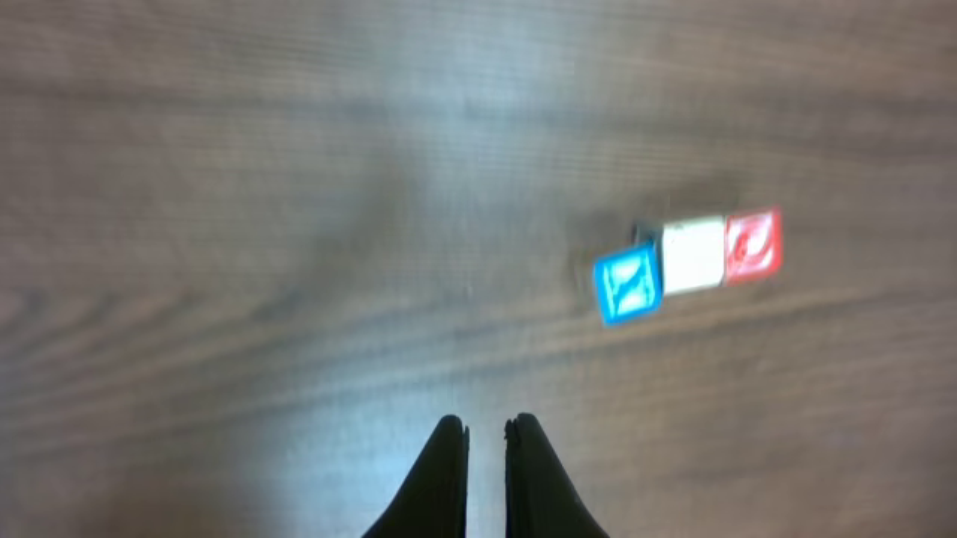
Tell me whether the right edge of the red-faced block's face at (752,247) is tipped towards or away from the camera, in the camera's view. Away.
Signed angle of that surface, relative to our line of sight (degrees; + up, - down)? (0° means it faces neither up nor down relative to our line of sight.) -8
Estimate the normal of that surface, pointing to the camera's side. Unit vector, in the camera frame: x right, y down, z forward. [0.17, 0.15, -0.97]
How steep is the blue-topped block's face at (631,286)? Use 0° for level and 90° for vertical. 6 deg.
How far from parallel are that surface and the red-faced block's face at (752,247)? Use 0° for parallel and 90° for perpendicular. 8 deg.
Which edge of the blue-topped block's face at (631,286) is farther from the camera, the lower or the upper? Lower.
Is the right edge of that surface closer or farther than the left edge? Farther.
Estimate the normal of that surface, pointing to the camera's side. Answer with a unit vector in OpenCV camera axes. [0.11, 0.28, -0.95]
